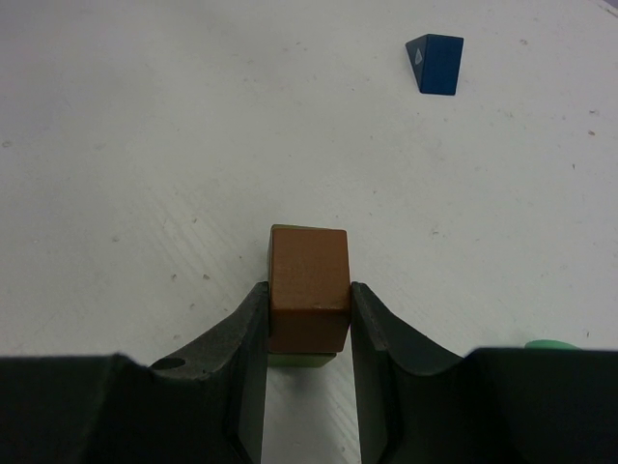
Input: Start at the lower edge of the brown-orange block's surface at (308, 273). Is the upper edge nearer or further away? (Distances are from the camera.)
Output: further away
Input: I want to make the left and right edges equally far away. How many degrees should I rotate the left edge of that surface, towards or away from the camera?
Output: turn it away from the camera by 10 degrees
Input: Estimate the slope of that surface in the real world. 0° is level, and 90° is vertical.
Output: 5 degrees
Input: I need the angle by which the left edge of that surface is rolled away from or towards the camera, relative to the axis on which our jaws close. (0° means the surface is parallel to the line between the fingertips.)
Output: towards by 10 degrees
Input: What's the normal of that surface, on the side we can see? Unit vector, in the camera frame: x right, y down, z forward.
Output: x=0.15, y=-0.56, z=-0.81
